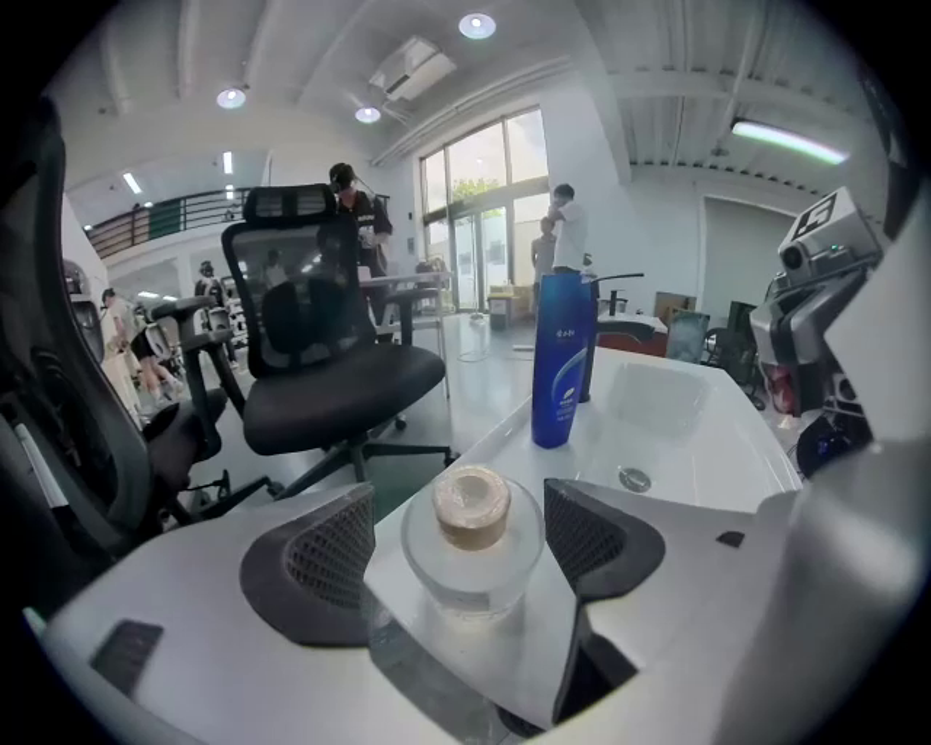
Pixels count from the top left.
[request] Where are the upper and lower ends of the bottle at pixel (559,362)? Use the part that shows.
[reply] (569,273) and (544,447)
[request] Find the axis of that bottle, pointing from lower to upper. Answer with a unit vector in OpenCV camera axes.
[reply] x=-0.01, y=-0.93, z=-0.38
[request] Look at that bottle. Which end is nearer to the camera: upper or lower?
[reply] Upper
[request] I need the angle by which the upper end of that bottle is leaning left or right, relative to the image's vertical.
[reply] 8° right
